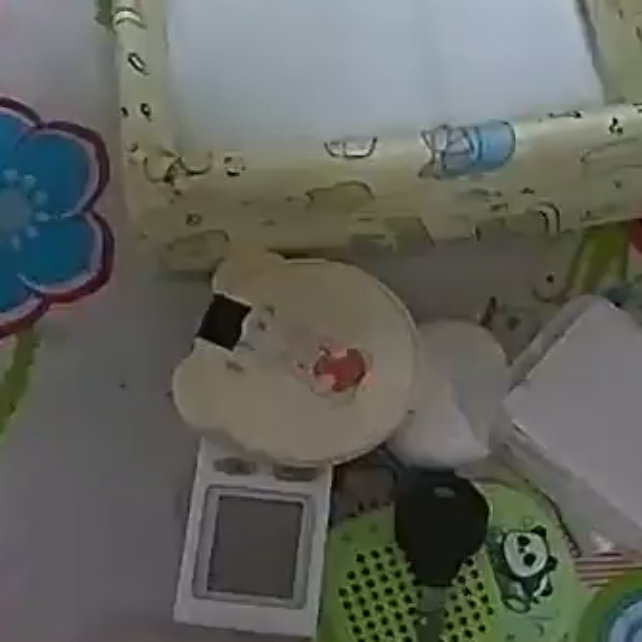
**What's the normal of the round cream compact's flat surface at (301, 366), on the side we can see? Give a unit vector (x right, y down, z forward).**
x=0.04, y=-0.36, z=-0.93

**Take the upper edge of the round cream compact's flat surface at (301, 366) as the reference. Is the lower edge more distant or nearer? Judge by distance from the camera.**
nearer

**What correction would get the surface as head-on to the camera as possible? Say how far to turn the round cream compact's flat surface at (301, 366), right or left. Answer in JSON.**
{"turn": "left", "degrees": 2}

